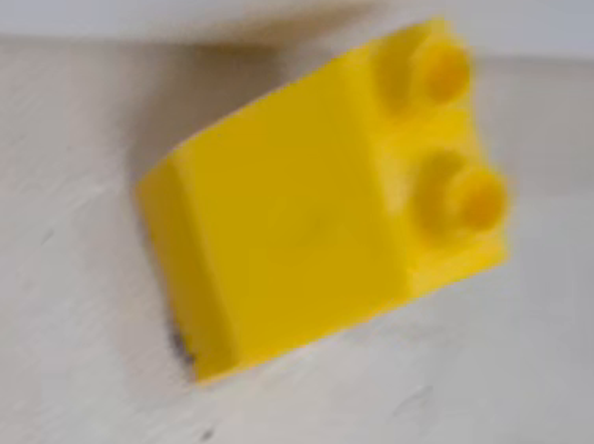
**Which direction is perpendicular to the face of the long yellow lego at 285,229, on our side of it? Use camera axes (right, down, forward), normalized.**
[-0.15, -0.03, -0.99]

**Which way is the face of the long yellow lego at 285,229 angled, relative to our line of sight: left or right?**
left

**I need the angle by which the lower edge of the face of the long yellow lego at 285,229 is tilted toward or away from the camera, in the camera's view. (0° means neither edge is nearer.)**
toward the camera by 2 deg

